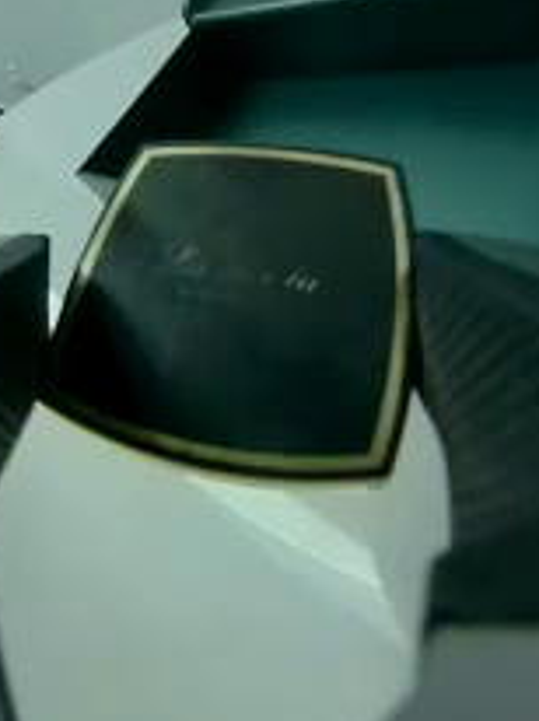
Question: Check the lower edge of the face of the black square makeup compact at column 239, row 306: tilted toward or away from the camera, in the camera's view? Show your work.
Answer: Normal (right, down, forward): (-0.07, -0.12, -0.99)
Result: toward

